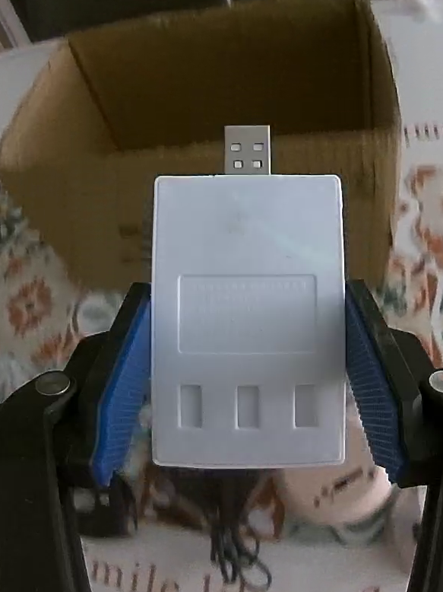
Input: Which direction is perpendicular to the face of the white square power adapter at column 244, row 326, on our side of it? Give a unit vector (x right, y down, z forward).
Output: (-0.08, -0.04, -1.00)
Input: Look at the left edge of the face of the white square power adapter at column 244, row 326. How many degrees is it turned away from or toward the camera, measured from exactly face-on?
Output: away by 2 degrees
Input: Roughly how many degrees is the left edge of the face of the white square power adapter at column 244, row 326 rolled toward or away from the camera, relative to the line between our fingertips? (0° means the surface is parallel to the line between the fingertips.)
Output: away by 2 degrees
